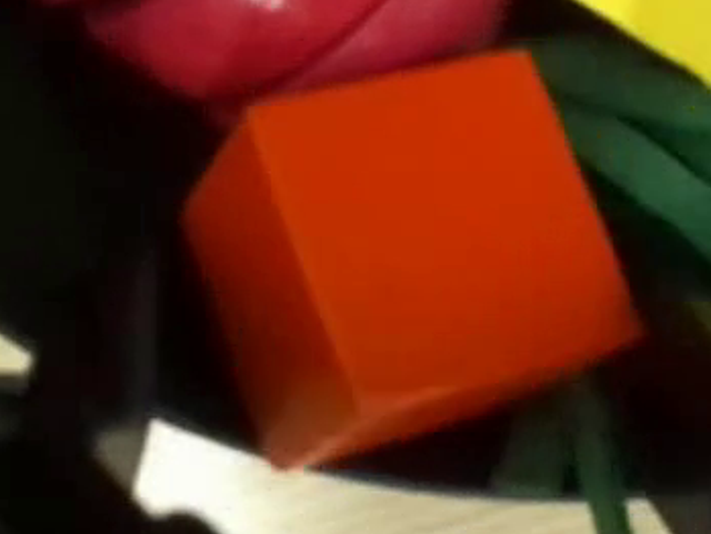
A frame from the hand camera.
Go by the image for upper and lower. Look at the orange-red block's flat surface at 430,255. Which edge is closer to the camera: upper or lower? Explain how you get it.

Normal (right, down, forward): (0.31, -0.29, -0.91)
Result: The lower edge

